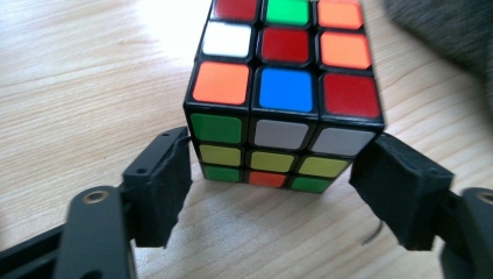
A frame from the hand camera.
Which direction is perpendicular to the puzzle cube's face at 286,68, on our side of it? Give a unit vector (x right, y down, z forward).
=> (0.02, -0.45, -0.89)
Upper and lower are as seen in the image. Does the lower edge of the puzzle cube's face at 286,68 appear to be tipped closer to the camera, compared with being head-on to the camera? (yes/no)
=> Yes.
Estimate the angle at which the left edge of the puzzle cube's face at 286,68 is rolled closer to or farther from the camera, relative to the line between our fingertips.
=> Closer by 1°.
